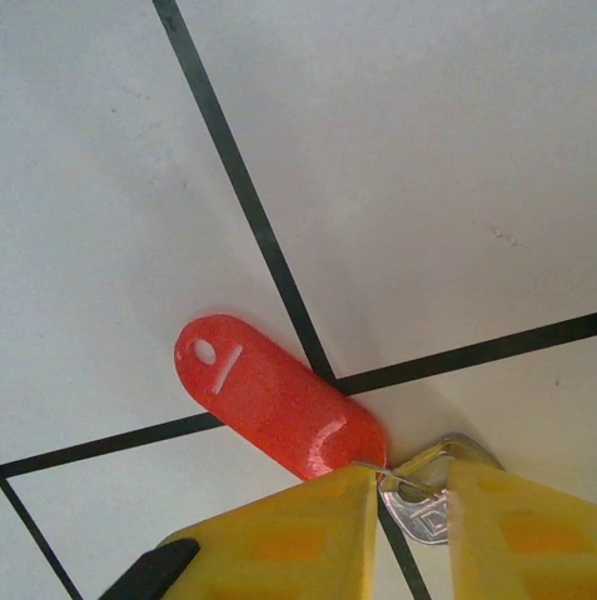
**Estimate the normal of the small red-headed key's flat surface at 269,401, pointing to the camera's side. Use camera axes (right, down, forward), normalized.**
[-0.41, 0.24, -0.88]

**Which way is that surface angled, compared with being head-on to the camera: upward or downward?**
Down

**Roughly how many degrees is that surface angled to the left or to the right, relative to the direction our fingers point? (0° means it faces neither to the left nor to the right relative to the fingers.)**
13 deg left

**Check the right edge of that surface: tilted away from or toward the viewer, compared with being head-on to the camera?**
Toward

